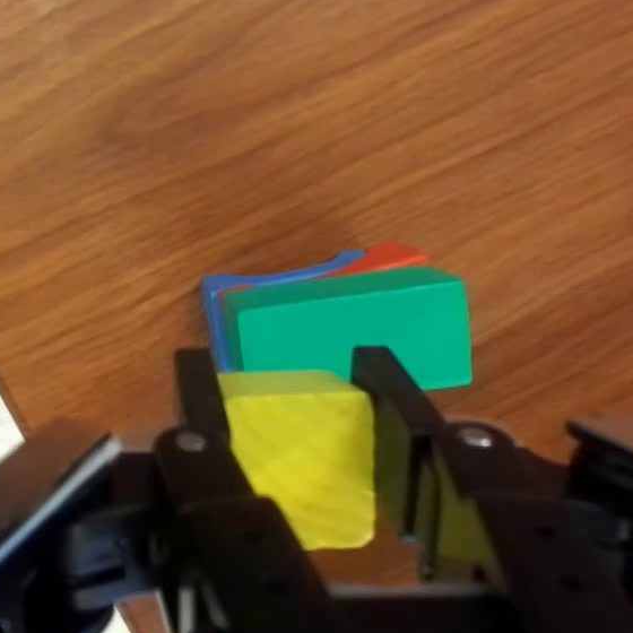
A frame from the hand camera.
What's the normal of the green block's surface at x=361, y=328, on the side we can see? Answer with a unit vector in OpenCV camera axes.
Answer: [0.20, 0.19, -0.96]
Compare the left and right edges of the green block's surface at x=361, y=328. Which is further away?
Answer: Right.
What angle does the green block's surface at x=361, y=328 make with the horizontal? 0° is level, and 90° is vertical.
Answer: 1 degree.
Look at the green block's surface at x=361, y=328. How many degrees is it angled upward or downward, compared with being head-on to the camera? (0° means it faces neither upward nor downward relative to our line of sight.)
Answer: 12 degrees down.
